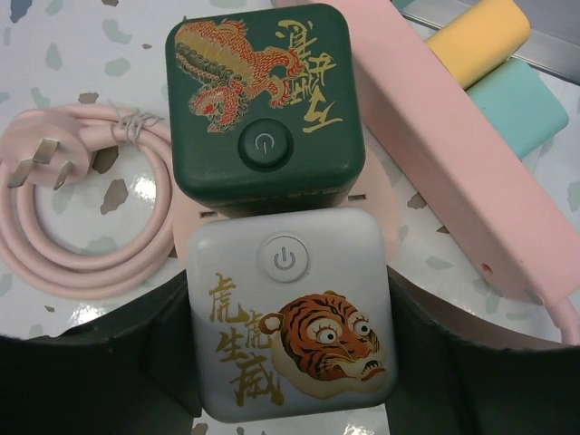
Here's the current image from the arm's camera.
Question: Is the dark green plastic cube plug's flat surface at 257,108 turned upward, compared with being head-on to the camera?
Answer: yes

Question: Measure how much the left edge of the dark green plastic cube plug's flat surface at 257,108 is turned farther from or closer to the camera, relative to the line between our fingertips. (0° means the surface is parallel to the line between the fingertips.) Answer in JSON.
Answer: {"direction": "farther", "degrees": 2}

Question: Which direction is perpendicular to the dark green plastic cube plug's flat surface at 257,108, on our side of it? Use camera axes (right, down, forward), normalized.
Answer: (-0.05, -0.10, -0.99)

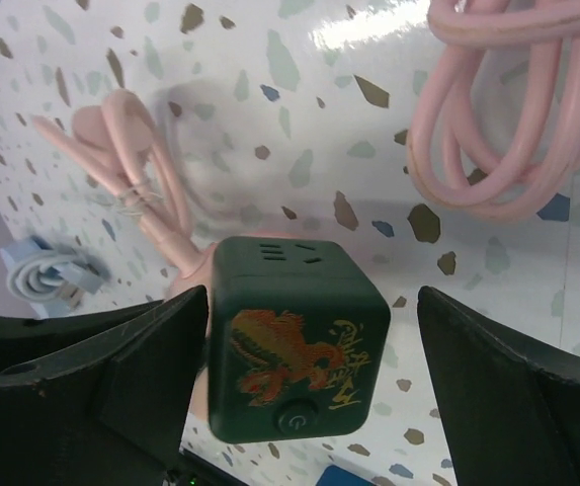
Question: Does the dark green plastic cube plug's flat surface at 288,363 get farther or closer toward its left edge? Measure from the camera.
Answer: closer

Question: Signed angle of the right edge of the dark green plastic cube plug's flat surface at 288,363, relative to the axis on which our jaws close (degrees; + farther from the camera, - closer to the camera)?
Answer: 12

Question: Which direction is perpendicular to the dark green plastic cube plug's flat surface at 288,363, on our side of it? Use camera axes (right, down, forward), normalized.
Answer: (0.14, 0.28, -0.95)

